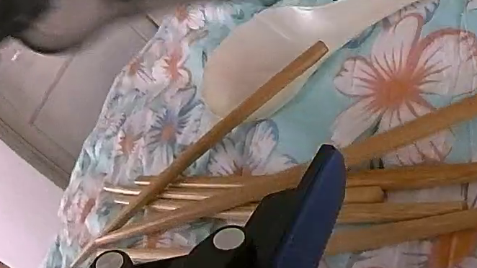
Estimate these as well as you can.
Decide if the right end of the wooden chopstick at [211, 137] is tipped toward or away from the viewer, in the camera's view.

Toward.

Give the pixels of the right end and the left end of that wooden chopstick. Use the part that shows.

[325, 44] and [105, 233]

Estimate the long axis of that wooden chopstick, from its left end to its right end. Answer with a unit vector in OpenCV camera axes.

(0.69, -0.55, -0.48)

